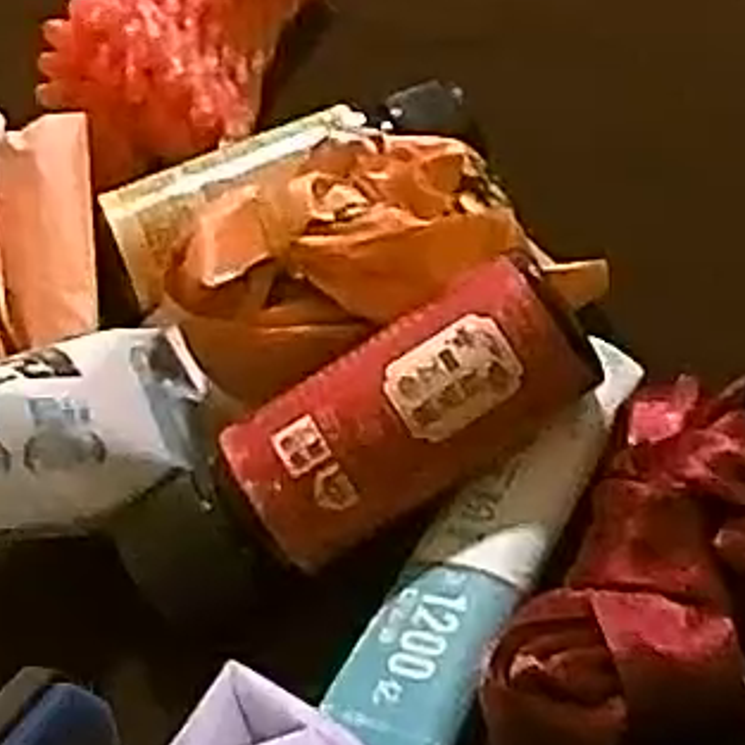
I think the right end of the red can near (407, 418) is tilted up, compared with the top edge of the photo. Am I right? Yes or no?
Yes.
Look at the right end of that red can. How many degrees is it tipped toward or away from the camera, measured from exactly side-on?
2° away from the camera.
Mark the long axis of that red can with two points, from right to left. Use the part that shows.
(564, 315) and (251, 520)
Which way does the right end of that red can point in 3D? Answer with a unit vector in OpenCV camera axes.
(0.84, -0.54, 0.03)
